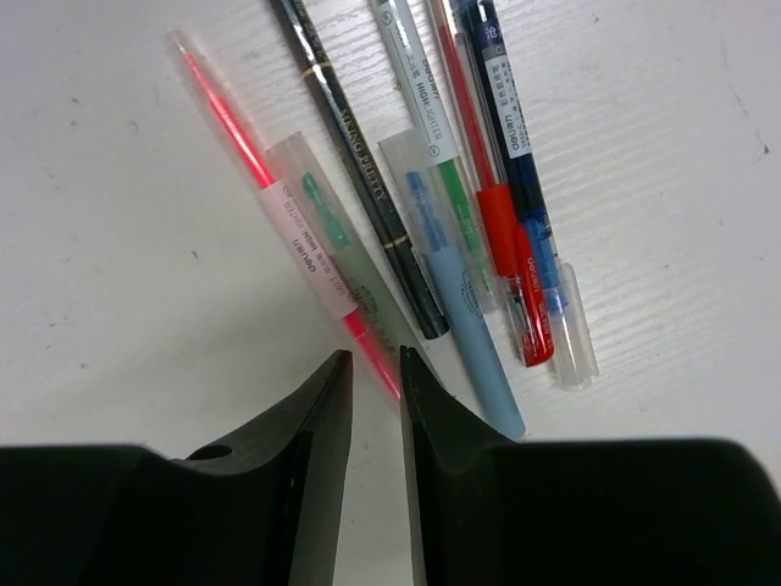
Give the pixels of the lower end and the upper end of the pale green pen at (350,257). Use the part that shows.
(415,367) and (281,141)
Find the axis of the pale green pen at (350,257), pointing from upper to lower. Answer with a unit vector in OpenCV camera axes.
x=0.50, y=0.85, z=0.17
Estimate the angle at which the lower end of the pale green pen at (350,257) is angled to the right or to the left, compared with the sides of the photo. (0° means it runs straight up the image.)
31° to the right
